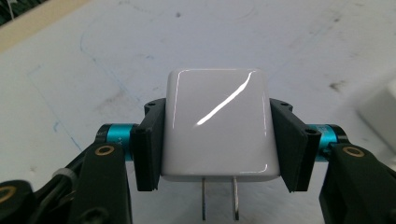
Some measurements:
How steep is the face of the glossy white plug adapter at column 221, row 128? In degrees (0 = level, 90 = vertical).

4 deg

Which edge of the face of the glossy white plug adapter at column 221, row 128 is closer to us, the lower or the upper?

the lower edge

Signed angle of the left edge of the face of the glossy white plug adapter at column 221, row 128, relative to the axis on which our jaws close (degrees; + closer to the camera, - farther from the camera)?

-4

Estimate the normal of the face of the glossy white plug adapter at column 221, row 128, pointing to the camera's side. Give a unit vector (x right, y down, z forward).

[-0.06, -0.36, -0.93]

